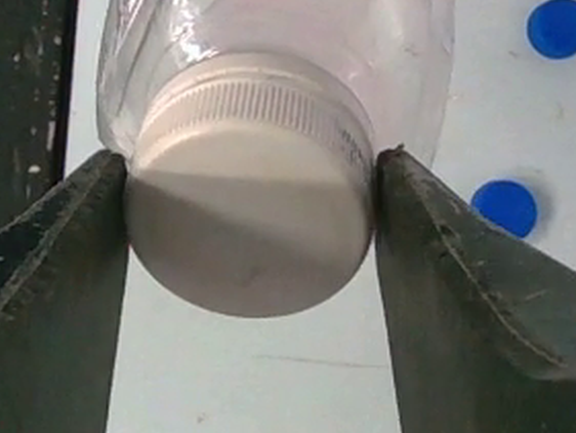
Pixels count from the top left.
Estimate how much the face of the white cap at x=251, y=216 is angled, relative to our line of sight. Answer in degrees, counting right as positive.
-4
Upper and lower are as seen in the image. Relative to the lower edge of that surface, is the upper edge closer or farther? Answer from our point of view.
Closer.
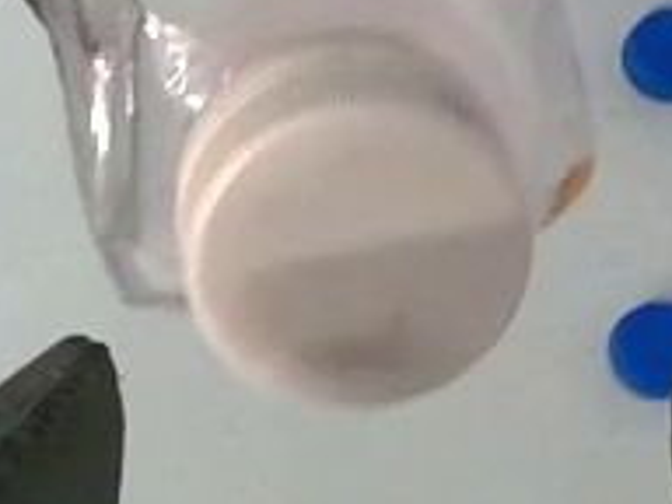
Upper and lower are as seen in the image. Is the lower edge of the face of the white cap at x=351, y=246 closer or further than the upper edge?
Further.
